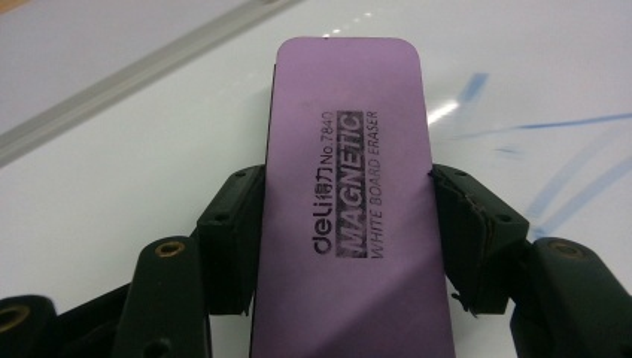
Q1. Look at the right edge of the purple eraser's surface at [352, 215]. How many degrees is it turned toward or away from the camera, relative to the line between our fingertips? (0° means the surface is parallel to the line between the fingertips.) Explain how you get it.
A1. Normal (right, down, forward): x=0.00, y=-0.34, z=-0.94
Line between the fingertips: x=1.00, y=0.00, z=0.00
Result: 0 deg.

